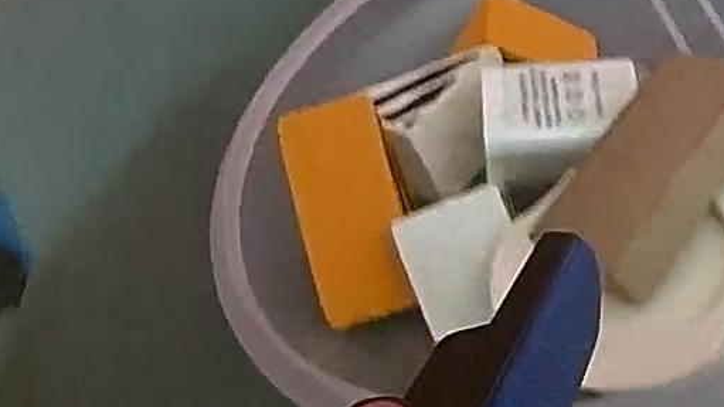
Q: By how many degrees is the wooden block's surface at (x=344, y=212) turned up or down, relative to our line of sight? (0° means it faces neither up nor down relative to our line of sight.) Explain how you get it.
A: Normal (right, down, forward): [-0.26, -0.11, -0.96]
Result: up by 6 degrees
